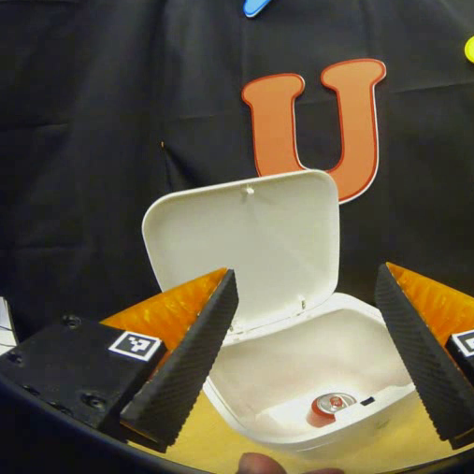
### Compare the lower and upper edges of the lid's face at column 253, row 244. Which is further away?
the lower edge

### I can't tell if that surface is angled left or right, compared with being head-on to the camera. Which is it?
right

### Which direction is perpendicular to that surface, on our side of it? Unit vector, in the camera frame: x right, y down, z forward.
[0.36, 0.42, -0.83]

